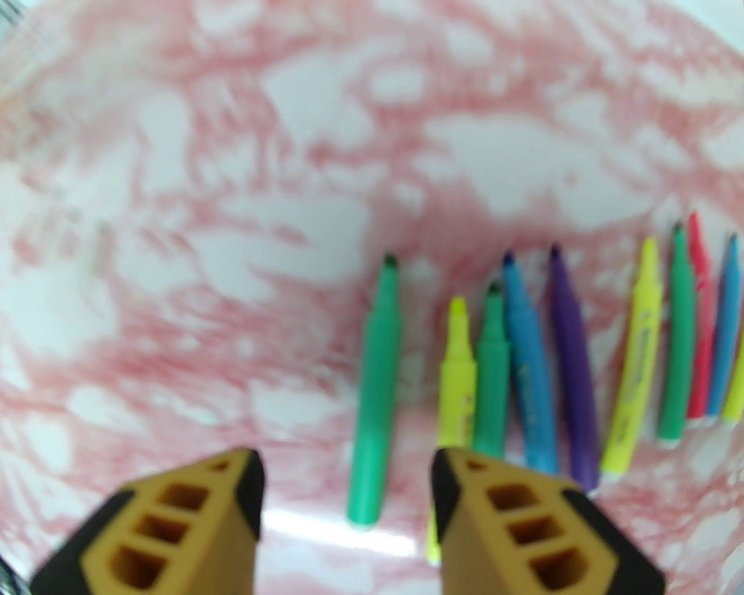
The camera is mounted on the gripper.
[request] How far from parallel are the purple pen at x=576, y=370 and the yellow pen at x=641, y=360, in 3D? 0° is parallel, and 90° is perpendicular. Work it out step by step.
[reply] Ends: lower x=585, y=493; upper x=549, y=245
Axis, upper to lower (right, down, forward): [0.18, 0.97, -0.16]
Other ends: upper x=650, y=237; lower x=611, y=479
Other axis, lower to upper: [0.24, -0.96, 0.14]
Result: 24°
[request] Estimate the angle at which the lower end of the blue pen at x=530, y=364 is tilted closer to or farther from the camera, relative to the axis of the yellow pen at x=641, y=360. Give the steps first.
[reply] Ends: lower x=543, y=476; upper x=505, y=251
Axis, upper to lower (right, down, forward): [0.19, 0.97, -0.16]
Other ends: lower x=611, y=479; upper x=650, y=237
Other axis, upper to lower: [-0.24, 0.96, -0.14]
Result: Farther by 9°
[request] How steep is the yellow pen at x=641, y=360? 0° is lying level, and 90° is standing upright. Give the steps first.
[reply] Ends: lower x=611, y=479; upper x=650, y=237
Axis, upper to lower (right, down, forward): [-0.24, 0.96, -0.14]
Up: [-0.05, -0.12, -0.99]
Result: 2°
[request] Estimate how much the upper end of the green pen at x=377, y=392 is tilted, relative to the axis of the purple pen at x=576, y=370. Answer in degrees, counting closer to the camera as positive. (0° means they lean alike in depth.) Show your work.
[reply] Ends: upper x=390, y=255; lower x=361, y=525
Axis, lower to upper (right, down, forward): [0.09, -0.98, 0.18]
Other ends: upper x=549, y=245; lower x=585, y=493
Other axis, lower to upper: [-0.18, -0.97, 0.16]
Result: -1
